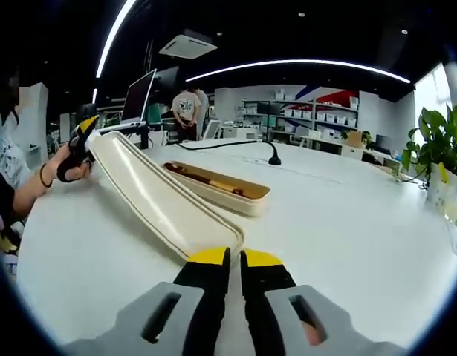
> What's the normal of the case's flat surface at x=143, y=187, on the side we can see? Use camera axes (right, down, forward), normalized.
(0.35, -0.67, -0.66)
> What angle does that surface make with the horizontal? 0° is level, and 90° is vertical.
31°.
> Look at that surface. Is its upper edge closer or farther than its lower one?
Farther.
